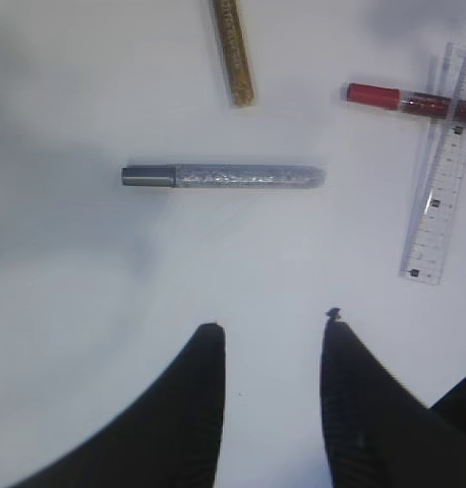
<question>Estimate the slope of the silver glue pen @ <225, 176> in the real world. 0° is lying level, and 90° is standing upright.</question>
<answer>0°</answer>
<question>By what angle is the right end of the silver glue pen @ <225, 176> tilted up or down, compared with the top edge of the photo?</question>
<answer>0°</answer>
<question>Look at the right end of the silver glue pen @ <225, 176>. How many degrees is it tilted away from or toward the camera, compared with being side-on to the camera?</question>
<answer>Away by 1°</answer>
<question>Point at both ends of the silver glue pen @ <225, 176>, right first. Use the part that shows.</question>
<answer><325, 177> and <122, 175></answer>
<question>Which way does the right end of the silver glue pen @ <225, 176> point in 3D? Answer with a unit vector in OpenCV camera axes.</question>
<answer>[1.00, 0.00, 0.03]</answer>
